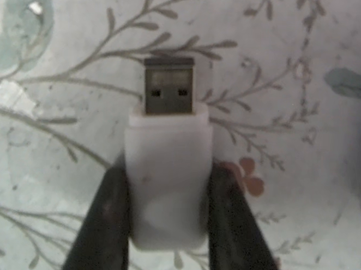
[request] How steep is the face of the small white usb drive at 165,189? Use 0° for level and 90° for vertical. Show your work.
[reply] Normal (right, down, forward): x=0.07, y=0.57, z=-0.82
Up: x=0.07, y=0.62, z=-0.78
Result: 3°
